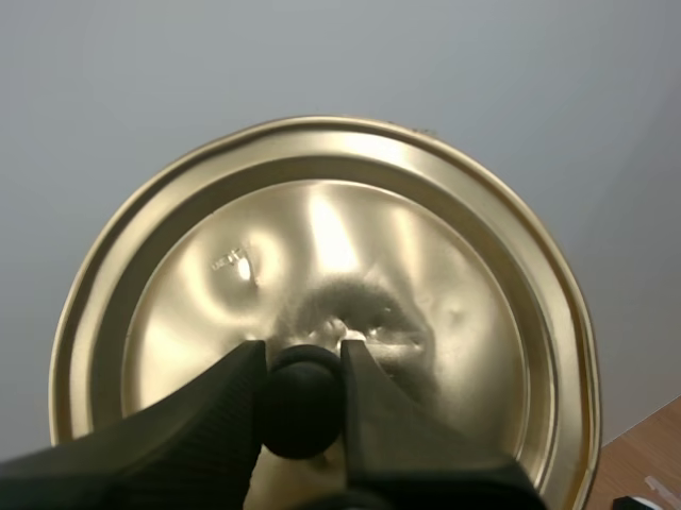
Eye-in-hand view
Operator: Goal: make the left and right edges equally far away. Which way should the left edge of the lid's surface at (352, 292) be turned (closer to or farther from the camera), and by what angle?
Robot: Turn it 4° closer to the camera
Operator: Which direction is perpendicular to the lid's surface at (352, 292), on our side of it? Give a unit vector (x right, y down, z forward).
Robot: (-0.10, -0.05, -0.99)
